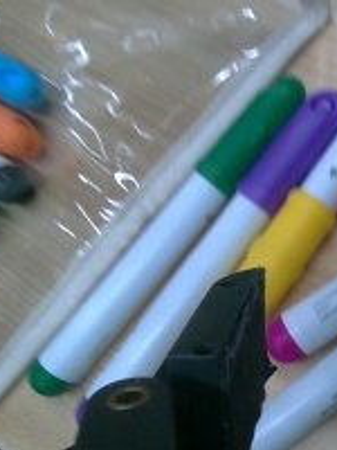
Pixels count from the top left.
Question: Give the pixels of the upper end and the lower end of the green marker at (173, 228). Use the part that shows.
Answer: (295, 80) and (39, 392)

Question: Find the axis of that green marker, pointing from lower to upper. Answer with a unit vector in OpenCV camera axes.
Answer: (0.62, -0.78, -0.11)

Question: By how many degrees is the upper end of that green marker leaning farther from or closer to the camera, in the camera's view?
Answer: 7° closer to the camera.

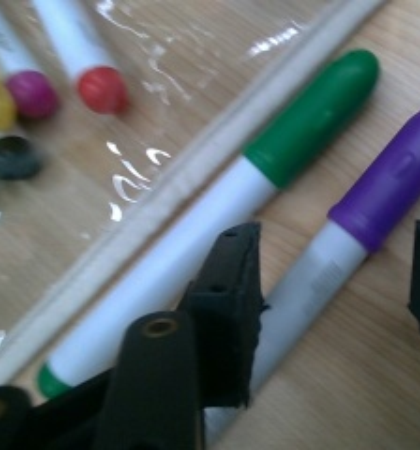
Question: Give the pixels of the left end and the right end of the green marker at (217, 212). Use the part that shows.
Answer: (40, 390) and (374, 57)

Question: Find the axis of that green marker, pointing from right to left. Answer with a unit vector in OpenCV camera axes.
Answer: (-0.69, 0.70, 0.17)

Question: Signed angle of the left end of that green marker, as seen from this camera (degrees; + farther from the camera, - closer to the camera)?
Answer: 11

